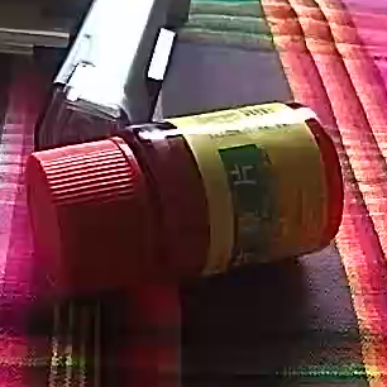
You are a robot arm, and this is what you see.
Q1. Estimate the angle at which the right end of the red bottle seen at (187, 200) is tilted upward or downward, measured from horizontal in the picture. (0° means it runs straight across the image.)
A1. 10 degrees up

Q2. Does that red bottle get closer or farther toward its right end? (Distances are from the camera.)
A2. farther

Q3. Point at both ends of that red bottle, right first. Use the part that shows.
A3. (342, 173) and (31, 226)

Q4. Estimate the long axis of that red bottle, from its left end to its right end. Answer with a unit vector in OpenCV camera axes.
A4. [0.94, -0.16, 0.31]

